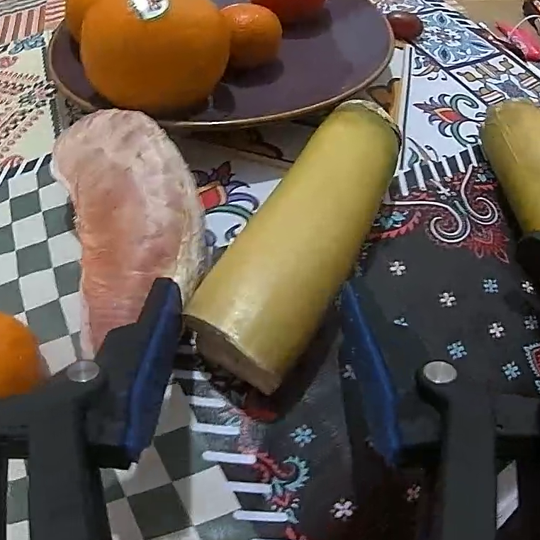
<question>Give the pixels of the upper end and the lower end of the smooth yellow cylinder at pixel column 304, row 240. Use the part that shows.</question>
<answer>column 383, row 109 and column 220, row 367</answer>
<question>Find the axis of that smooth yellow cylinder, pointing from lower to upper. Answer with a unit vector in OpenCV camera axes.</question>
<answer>[0.49, -0.74, 0.45]</answer>
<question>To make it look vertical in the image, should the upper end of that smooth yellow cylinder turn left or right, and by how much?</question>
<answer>turn it left by 32 degrees</answer>
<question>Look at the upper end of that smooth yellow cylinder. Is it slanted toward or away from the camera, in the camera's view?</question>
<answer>away</answer>
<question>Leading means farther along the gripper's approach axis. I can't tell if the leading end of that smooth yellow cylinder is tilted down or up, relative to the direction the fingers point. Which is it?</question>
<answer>up</answer>
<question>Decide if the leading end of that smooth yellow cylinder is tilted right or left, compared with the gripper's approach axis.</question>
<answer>right</answer>
